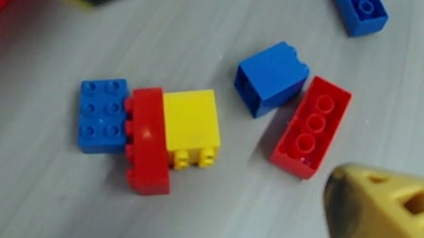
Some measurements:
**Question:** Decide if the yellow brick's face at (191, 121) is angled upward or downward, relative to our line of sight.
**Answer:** Upward.

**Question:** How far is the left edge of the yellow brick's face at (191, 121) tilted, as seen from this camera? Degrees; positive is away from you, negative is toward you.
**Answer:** -1

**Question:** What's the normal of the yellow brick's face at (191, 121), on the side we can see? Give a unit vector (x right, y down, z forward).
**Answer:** (0.06, -0.36, -0.93)

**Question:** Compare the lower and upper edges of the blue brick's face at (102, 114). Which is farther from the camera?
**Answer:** The upper edge.

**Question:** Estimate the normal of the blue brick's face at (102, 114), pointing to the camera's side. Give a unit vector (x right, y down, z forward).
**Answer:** (0.04, -0.37, -0.93)

